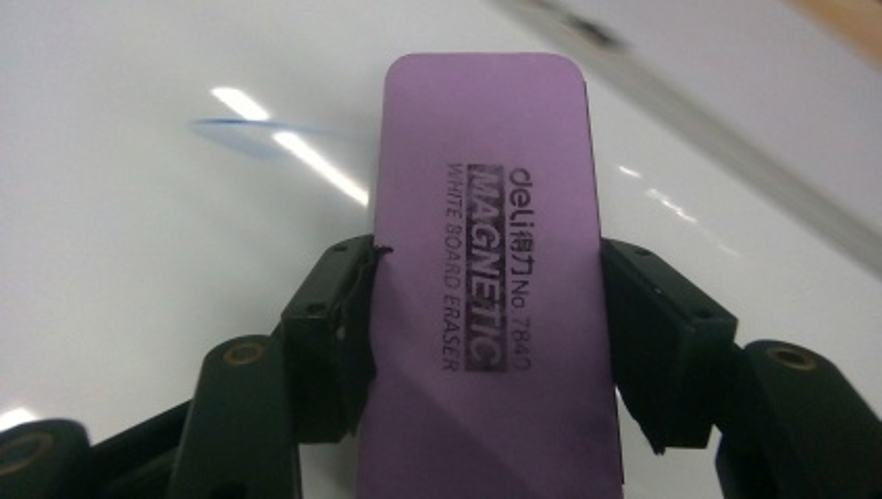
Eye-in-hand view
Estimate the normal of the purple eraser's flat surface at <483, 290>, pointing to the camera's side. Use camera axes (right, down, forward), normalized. [-0.03, -0.23, -0.97]
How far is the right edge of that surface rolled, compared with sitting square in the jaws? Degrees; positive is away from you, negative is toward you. -2
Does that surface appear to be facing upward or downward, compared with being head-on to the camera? up
